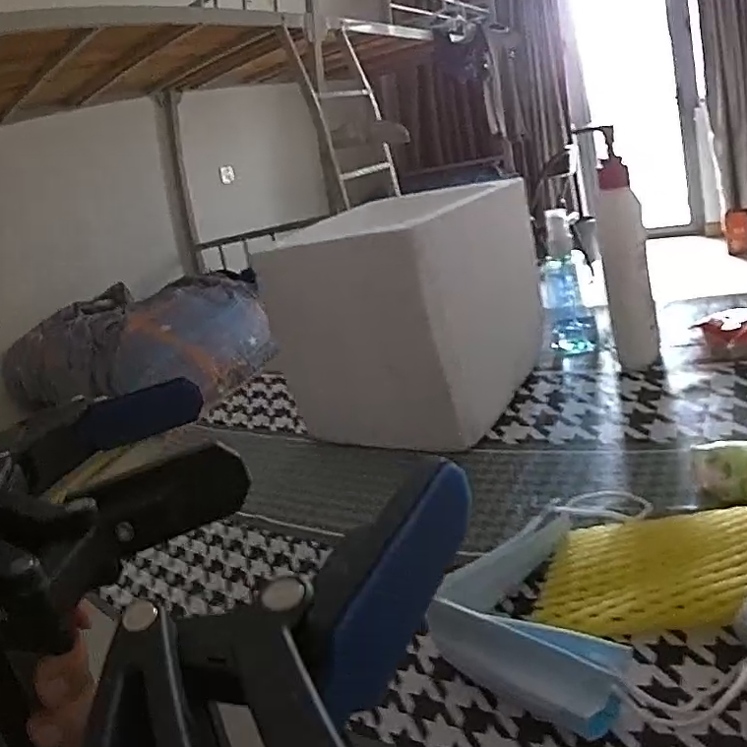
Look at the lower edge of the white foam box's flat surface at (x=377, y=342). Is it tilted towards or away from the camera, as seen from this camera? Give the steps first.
Normal (right, down, forward): [-0.57, 0.44, -0.70]
Result: away
